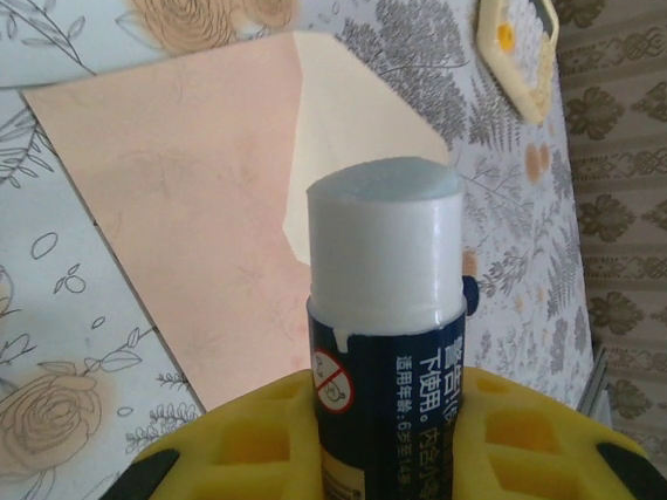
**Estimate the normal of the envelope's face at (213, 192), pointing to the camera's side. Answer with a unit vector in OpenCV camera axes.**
x=0.72, y=-0.02, z=-0.69

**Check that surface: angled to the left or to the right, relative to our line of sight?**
To the right.

